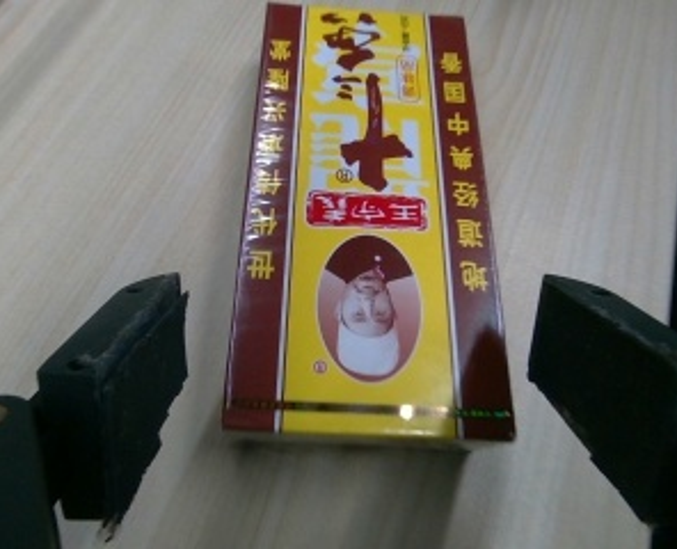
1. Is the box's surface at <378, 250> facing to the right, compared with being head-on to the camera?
Yes.
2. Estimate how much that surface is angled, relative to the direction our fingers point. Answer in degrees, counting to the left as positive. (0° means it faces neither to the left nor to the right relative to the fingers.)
-3
